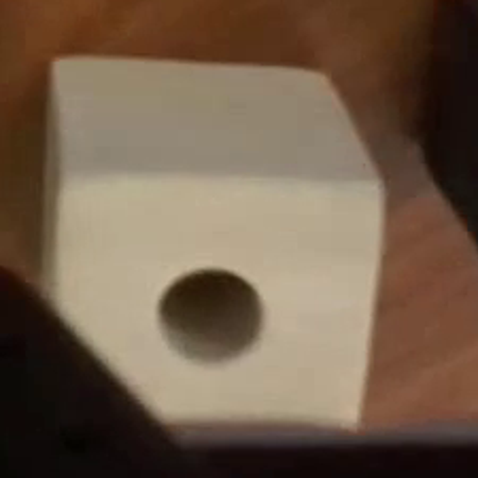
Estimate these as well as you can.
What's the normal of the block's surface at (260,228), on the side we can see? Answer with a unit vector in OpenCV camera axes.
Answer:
x=0.12, y=0.47, z=-0.88
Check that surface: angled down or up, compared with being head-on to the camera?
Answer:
Down
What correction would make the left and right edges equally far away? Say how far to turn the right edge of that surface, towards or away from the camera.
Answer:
Turn it 9° towards the camera
